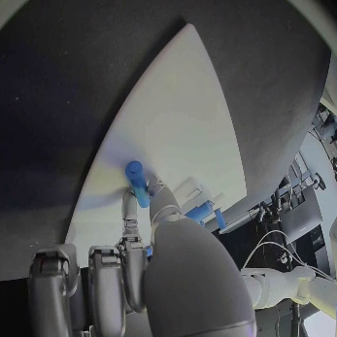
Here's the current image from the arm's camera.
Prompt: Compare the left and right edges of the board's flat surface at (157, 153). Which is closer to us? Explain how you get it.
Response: Normal (right, down, forward): x=0.37, y=0.74, z=-0.56
Result: left

